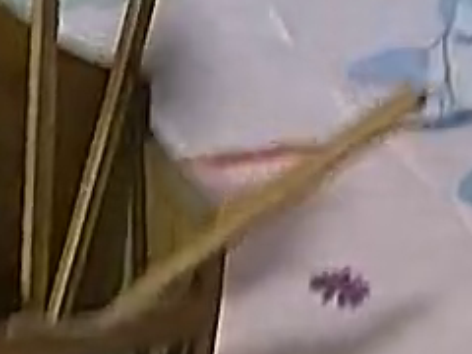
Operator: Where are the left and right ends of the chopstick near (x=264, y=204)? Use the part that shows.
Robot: (x=103, y=315) and (x=423, y=91)
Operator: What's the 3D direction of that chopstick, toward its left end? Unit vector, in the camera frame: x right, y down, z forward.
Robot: (-0.67, 0.48, 0.56)
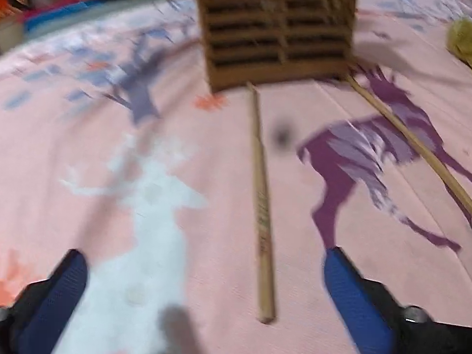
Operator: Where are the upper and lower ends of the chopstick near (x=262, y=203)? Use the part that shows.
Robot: (x=252, y=83) and (x=266, y=324)
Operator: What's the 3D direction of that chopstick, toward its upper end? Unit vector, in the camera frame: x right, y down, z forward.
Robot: (0.00, -0.75, 0.67)
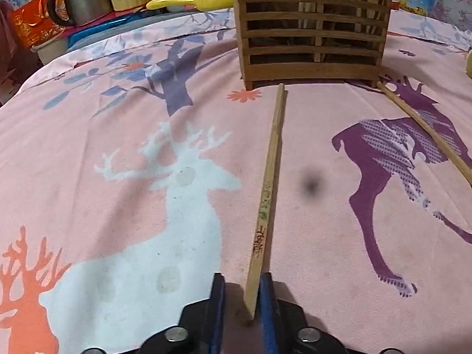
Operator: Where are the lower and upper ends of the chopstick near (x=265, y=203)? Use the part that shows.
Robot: (x=246, y=323) and (x=282, y=83)
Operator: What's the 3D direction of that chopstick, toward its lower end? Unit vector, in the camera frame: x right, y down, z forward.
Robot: (-0.18, 0.72, -0.67)
